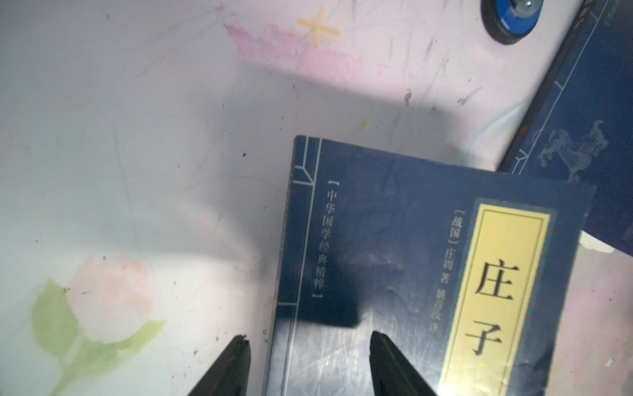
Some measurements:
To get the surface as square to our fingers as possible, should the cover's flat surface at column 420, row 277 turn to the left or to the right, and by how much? turn it left by 6 deg
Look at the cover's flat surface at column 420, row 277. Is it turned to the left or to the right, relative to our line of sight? right
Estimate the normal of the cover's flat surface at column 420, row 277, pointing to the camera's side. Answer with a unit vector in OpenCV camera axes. x=0.13, y=0.02, z=-0.99
